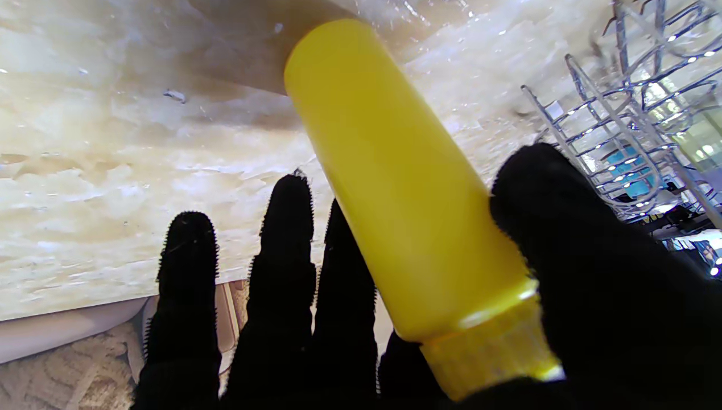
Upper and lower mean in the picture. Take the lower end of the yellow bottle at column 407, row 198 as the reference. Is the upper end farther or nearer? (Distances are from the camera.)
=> farther
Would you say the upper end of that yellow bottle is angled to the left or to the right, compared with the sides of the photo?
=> left
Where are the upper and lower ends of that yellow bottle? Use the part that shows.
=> column 315, row 28 and column 508, row 386
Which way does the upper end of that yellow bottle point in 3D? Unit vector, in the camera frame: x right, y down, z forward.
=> (-0.40, -0.85, 0.34)
